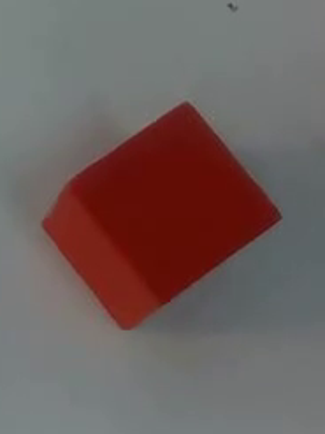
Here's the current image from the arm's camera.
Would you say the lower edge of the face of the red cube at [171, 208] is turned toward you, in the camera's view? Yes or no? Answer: Yes
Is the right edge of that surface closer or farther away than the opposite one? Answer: Farther away
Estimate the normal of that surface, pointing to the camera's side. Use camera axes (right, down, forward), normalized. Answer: x=0.26, y=-0.30, z=-0.92
